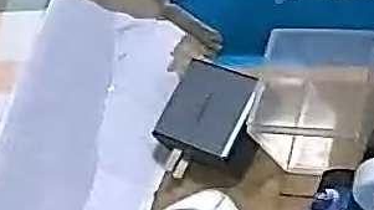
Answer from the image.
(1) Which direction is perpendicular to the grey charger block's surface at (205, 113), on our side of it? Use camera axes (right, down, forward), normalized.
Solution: (-0.43, -0.43, -0.79)
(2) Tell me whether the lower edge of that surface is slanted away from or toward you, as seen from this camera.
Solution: toward
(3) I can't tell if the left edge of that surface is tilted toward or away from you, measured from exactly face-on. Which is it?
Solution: away
